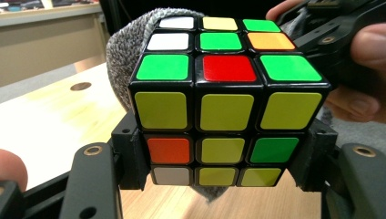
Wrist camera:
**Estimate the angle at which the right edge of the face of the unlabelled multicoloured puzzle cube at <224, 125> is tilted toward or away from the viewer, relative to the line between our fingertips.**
Toward the viewer by 1°.

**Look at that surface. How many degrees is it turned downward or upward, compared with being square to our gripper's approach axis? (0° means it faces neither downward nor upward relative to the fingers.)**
Downward by 22°.

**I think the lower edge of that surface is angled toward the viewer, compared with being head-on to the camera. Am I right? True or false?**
False.

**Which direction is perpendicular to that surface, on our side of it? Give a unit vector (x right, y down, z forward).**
[-0.02, 0.64, -0.77]

